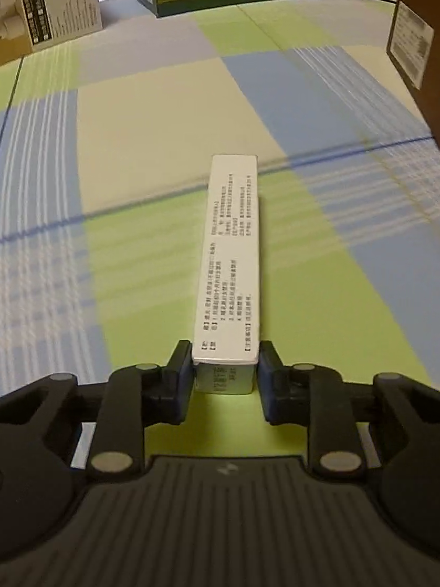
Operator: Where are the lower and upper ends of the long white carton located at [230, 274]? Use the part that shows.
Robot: [225, 394] and [234, 154]
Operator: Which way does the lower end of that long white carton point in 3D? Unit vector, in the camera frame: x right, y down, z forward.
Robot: [-0.04, 0.85, -0.53]
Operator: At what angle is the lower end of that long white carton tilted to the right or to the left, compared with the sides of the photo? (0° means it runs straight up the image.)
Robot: to the left by 2 degrees
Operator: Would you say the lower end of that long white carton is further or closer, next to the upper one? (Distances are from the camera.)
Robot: closer
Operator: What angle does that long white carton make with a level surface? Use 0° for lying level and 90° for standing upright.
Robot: 3 degrees
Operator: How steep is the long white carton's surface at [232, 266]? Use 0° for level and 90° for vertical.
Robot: 3 degrees
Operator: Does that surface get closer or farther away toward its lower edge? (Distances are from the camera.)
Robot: closer
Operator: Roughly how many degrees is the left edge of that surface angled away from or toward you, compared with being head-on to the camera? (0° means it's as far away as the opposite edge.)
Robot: toward me by 2 degrees
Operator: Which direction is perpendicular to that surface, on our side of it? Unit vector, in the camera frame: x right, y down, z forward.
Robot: [0.01, -0.53, -0.85]
